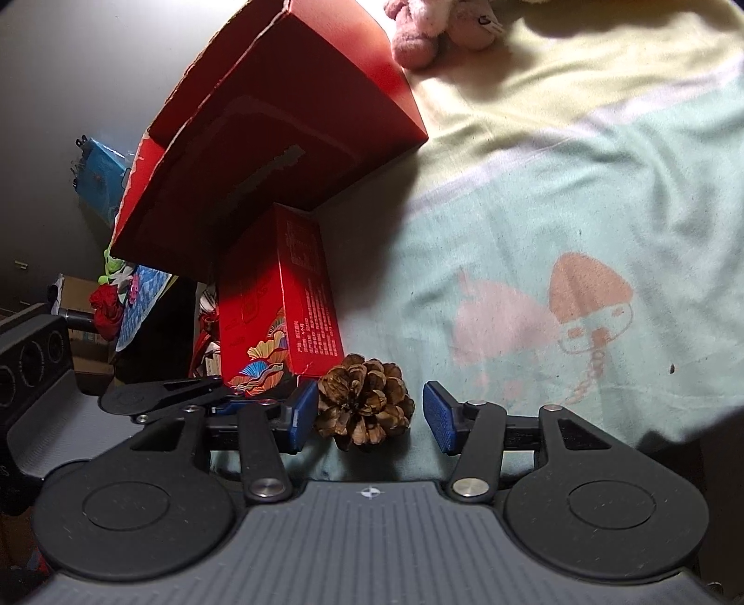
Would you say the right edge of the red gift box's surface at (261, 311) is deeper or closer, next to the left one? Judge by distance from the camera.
closer

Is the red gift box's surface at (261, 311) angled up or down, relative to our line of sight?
up

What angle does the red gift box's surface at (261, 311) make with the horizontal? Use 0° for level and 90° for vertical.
1°

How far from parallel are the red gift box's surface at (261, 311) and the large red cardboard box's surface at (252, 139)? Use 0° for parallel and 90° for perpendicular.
90°

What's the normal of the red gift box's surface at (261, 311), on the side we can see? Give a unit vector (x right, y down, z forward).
(-0.62, -0.19, -0.76)

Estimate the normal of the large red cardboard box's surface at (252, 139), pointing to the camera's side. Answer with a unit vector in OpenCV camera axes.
(0.17, 0.91, -0.37)

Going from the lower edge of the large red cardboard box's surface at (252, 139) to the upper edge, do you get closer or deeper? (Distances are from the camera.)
closer

